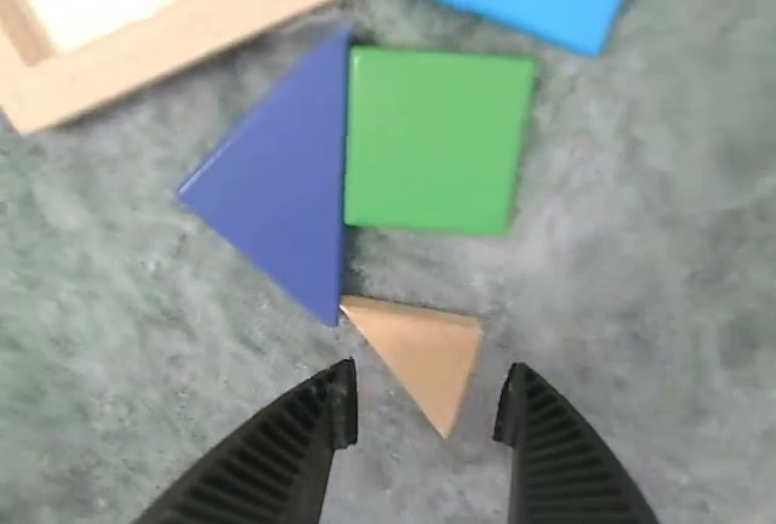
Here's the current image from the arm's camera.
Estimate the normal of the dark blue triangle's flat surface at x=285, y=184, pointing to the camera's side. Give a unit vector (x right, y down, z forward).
(0.08, 0.37, -0.92)
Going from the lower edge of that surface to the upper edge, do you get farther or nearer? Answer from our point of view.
nearer
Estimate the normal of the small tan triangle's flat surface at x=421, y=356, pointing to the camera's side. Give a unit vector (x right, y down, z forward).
(0.02, 0.34, -0.94)
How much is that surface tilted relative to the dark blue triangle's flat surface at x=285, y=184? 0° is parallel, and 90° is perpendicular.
4°
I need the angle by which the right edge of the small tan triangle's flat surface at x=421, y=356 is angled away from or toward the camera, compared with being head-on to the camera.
away from the camera by 5°
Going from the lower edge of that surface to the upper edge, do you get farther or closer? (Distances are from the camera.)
closer
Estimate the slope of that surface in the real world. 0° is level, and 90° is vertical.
3°
